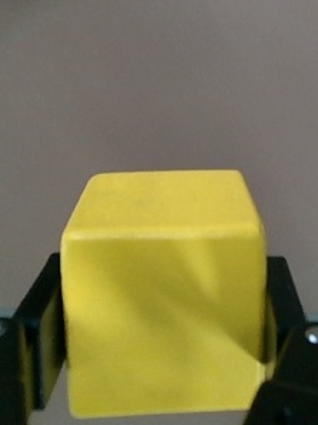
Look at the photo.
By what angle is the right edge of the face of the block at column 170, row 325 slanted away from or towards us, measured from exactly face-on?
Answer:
towards by 2 degrees
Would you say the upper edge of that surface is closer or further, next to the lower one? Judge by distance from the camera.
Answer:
closer
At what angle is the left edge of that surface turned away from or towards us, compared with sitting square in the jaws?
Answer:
towards by 2 degrees
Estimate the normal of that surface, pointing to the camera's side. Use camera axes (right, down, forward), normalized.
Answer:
(-0.05, 0.33, -0.94)
